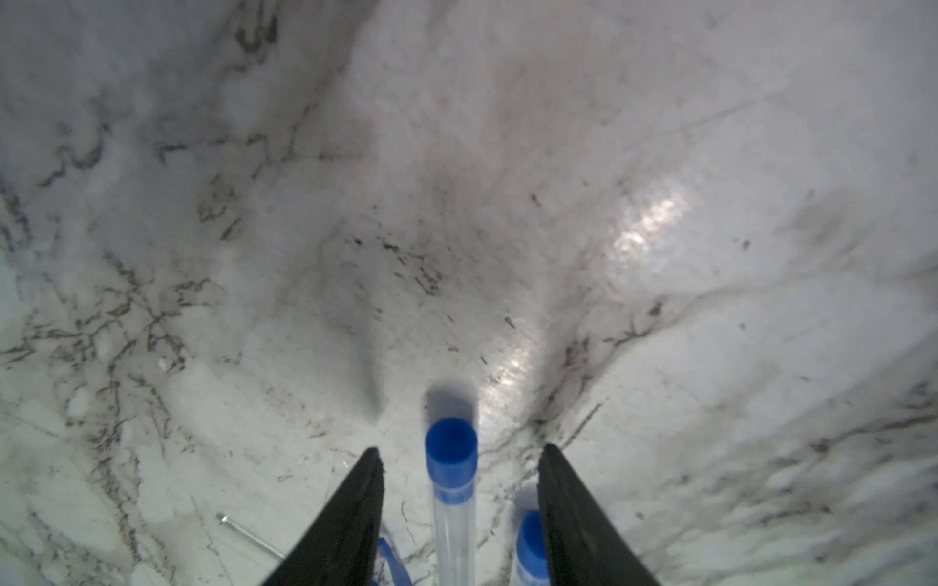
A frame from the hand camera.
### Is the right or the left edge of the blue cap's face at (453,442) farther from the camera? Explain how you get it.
Normal (right, down, forward): [-0.11, -0.76, -0.65]
Result: the left edge

